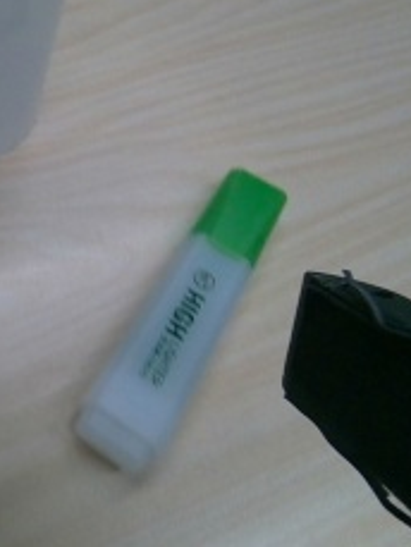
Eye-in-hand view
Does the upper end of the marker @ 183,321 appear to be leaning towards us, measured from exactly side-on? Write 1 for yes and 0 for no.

0

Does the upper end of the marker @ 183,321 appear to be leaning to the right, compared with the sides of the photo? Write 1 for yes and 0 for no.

1

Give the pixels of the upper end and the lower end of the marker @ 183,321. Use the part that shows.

260,176 and 108,460

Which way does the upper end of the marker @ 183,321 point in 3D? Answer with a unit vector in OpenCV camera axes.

(0.34, -0.68, 0.65)

